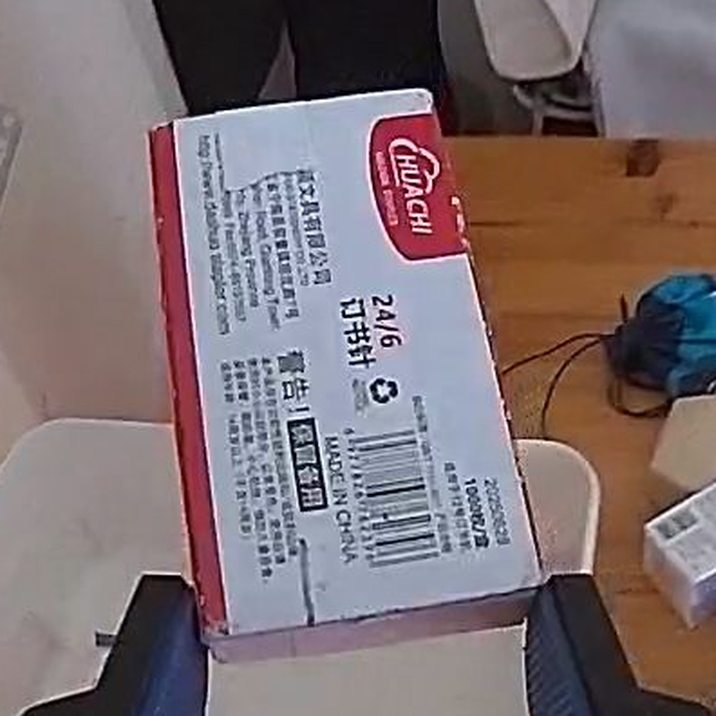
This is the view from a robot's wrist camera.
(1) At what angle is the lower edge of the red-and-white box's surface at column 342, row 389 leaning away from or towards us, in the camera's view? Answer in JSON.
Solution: {"direction": "towards", "degrees": 22}
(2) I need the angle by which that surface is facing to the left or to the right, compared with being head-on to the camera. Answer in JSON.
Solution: {"direction": "left", "degrees": 4}
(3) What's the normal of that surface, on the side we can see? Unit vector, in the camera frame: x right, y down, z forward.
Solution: x=-0.04, y=-0.40, z=-0.92
